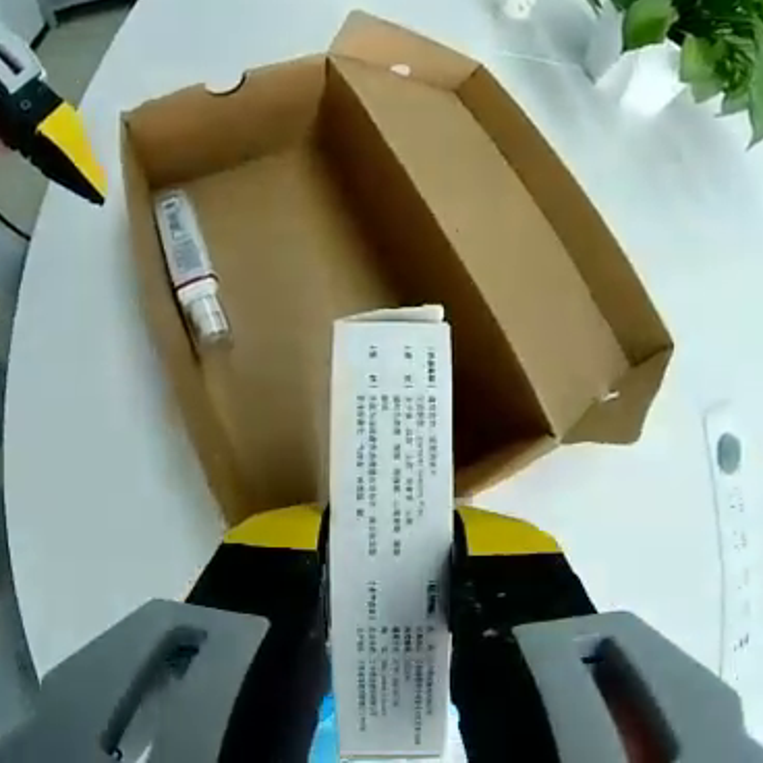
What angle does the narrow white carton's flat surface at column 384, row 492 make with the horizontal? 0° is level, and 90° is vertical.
8 deg
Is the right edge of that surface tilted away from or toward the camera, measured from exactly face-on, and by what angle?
away by 2 deg
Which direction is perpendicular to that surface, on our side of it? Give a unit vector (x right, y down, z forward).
x=0.03, y=-0.17, z=-0.98
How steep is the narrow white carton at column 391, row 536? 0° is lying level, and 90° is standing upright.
3 deg
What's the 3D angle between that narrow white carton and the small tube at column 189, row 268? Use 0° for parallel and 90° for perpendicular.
26 deg
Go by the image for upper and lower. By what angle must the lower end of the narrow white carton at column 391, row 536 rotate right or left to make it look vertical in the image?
0 deg
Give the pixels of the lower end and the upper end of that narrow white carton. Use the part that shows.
column 391, row 757 and column 391, row 307
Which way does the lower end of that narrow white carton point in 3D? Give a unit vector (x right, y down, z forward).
x=-0.01, y=0.98, z=-0.18
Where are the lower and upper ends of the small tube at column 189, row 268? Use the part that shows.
column 214, row 345 and column 169, row 190
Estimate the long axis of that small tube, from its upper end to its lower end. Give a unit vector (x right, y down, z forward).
x=0.42, y=0.90, z=-0.09
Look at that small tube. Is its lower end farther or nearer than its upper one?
nearer
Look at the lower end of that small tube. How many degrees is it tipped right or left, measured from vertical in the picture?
right by 16 deg
